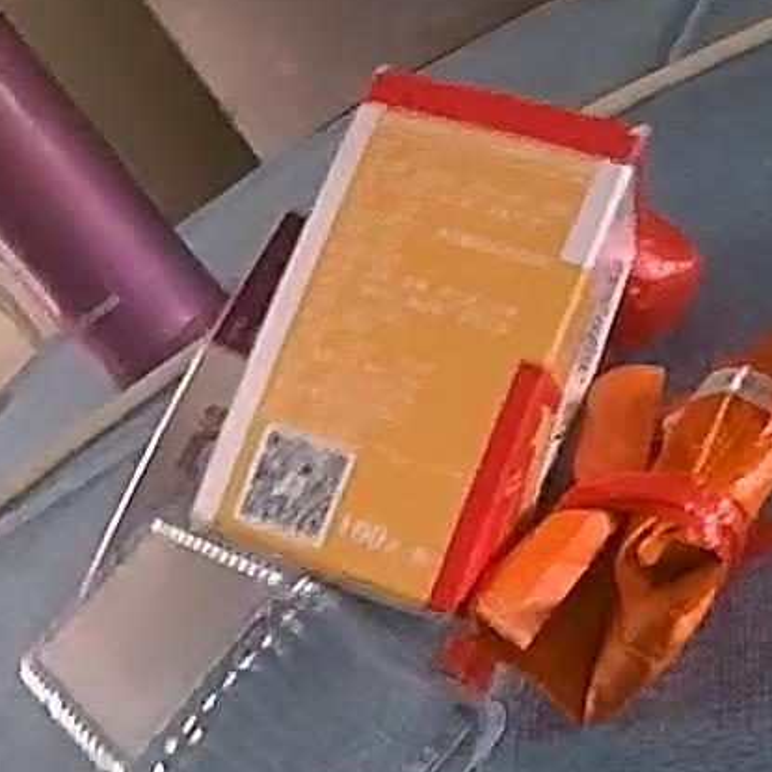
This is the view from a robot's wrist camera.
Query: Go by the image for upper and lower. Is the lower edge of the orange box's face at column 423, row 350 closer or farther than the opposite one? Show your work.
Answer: Normal (right, down, forward): [-0.27, -0.23, -0.94]
Result: Closer.
